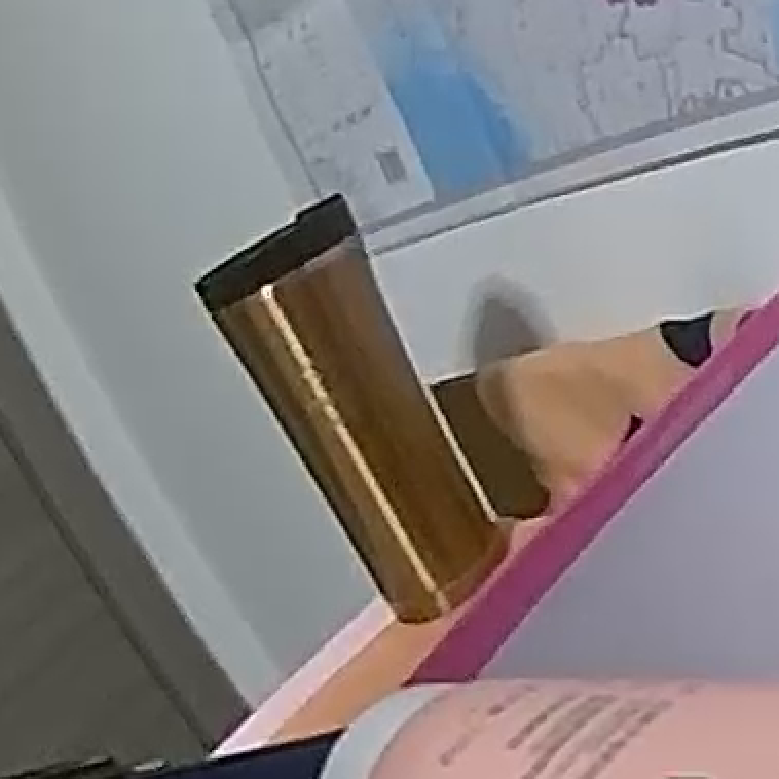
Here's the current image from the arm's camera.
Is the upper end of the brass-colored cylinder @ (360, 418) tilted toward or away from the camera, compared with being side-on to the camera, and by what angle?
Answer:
17 degrees toward the camera
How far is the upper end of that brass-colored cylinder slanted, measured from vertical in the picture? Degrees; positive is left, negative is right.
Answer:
27
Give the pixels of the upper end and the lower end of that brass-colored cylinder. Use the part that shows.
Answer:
(268, 229) and (461, 603)
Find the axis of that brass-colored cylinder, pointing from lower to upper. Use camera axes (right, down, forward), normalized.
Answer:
[-0.45, -0.85, -0.28]
